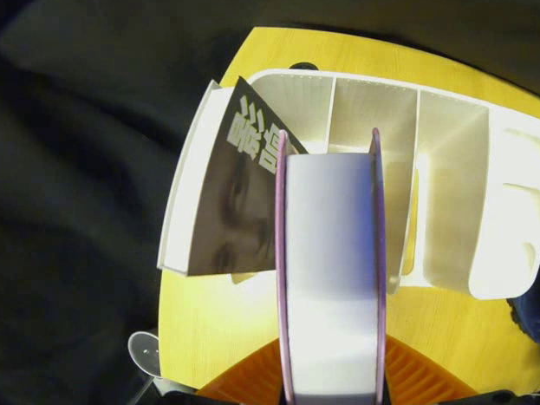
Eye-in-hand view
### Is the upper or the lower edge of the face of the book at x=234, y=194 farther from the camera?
the lower edge

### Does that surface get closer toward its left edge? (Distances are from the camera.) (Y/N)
Y

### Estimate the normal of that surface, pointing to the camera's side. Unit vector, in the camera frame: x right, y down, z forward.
[0.89, 0.11, -0.44]

